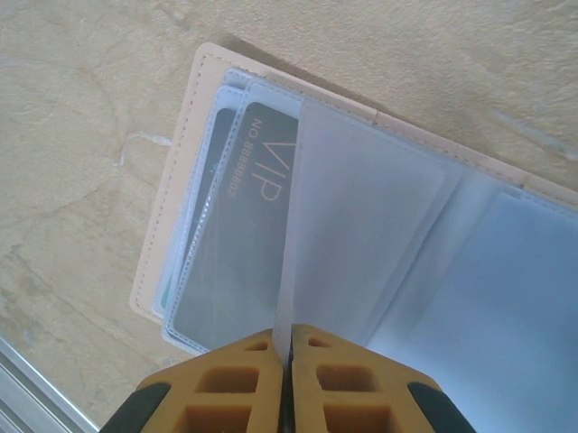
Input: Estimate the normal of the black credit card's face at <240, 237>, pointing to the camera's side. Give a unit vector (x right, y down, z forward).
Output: x=-0.26, y=0.21, z=-0.94
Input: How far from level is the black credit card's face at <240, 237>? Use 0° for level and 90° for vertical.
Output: 3°
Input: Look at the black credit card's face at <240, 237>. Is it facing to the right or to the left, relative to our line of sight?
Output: to the left
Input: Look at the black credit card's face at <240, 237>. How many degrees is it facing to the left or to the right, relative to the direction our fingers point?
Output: 15° to the left
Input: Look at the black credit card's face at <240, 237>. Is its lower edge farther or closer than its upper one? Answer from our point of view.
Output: farther
